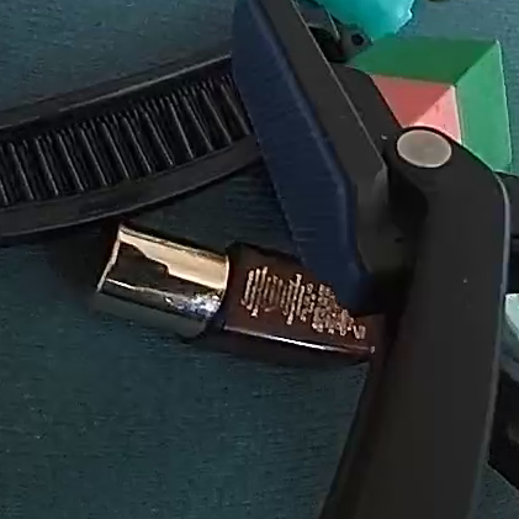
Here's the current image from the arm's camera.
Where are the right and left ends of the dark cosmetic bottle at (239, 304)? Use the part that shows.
(376, 342) and (105, 256)
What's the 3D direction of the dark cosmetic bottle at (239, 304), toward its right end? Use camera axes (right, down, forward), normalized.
x=0.88, y=0.34, z=0.32
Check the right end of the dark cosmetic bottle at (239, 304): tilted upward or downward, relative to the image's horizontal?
Downward.
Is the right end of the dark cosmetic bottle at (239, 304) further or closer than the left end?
Further.
